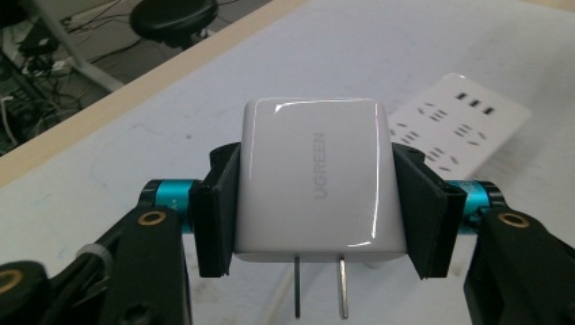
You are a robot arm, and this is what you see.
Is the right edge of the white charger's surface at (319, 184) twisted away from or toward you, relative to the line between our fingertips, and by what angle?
toward me by 1 degree
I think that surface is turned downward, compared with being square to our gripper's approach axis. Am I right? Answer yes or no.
no
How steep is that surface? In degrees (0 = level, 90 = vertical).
15 degrees
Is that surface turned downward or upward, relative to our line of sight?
upward
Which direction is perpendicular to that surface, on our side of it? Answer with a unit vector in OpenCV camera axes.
[-0.01, -0.39, -0.92]
